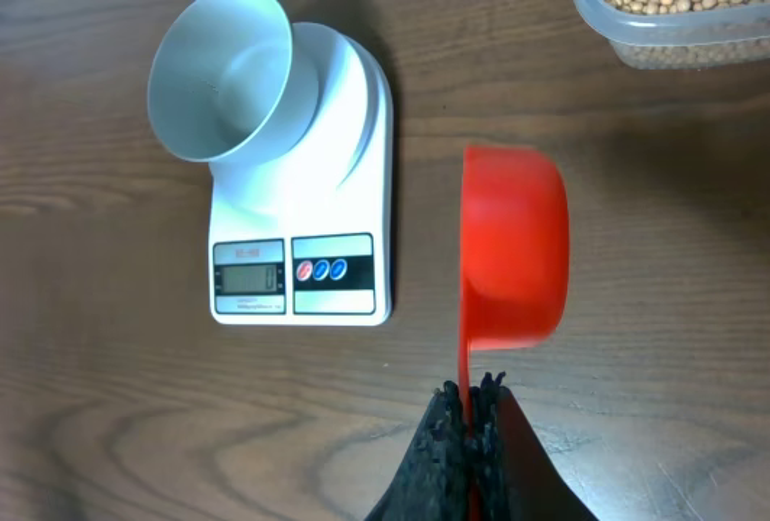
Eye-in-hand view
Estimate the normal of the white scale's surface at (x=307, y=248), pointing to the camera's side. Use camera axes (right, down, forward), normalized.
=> x=-0.48, y=0.01, z=-0.88
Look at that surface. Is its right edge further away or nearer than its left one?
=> nearer
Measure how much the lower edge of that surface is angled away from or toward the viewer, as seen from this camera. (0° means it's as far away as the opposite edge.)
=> 1 degree toward
